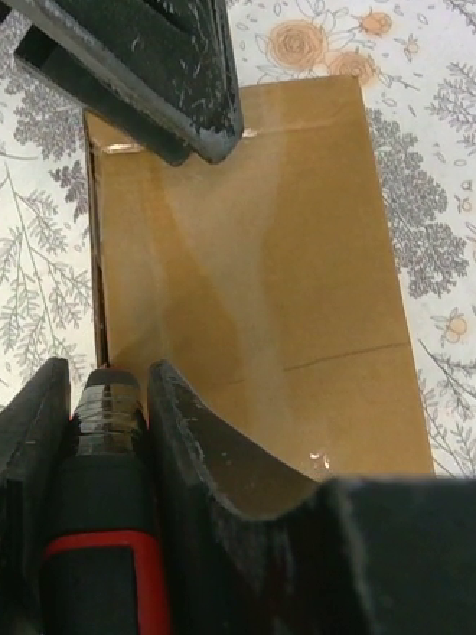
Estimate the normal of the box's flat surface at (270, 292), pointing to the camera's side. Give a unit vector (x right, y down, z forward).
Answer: [0.10, -0.19, -0.98]
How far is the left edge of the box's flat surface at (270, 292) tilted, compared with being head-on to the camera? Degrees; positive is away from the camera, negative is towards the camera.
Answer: -9
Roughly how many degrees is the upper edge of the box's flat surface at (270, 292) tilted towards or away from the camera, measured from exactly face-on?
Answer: Away by 13°
